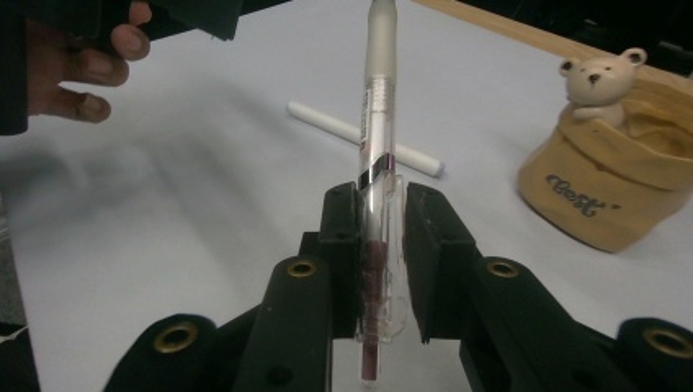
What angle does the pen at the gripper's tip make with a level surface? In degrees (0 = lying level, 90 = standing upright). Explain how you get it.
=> Ends: lower [371, 388]; upper [380, 0]
Axis, upper to lower (right, down, forward): (-0.05, 0.95, -0.32)
Up: (-0.01, -0.67, -0.74)
Result: 23°
